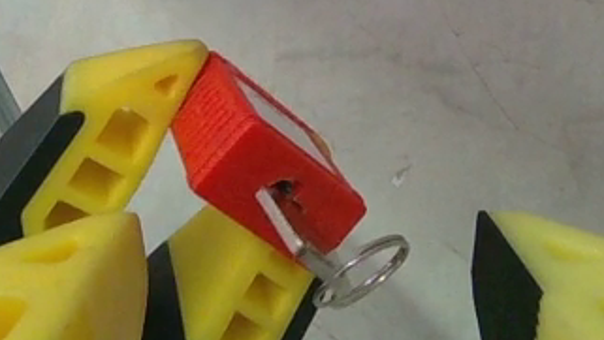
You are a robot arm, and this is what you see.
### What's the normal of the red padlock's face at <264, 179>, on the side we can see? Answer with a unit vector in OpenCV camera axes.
(0.31, 0.48, -0.82)

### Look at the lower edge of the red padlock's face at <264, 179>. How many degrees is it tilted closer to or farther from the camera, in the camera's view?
31 degrees farther from the camera

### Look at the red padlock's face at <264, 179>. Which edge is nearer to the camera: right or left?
the left edge

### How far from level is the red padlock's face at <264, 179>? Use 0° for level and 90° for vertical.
72 degrees

